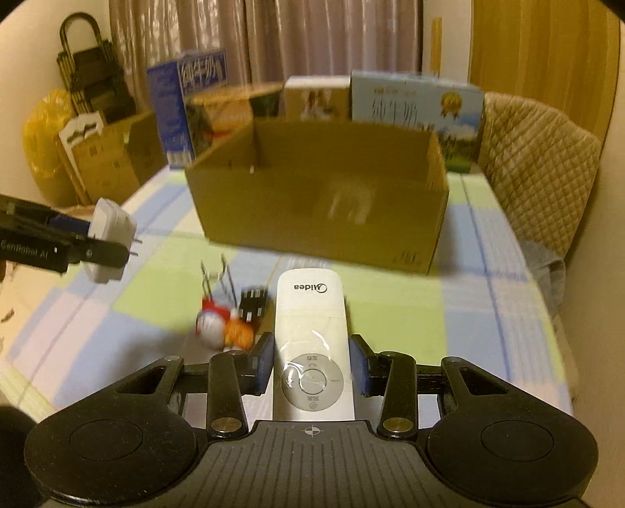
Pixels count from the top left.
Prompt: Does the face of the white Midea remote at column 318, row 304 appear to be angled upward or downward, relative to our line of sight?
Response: up

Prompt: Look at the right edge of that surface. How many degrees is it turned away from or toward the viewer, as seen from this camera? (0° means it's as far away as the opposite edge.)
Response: away by 1 degree

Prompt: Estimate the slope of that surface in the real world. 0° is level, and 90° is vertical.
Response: 4 degrees

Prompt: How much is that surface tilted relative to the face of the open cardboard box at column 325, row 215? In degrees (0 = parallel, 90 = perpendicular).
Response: 89 degrees

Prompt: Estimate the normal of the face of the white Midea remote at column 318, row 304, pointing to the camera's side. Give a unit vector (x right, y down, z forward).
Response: [0.00, -0.73, -0.69]

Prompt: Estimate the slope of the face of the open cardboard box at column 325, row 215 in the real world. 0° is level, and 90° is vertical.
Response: 88 degrees

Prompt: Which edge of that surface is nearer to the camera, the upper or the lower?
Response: upper

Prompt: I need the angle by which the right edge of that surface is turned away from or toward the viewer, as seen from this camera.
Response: toward by 17 degrees

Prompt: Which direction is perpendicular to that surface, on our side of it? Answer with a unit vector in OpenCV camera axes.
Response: [-0.27, 0.67, -0.69]

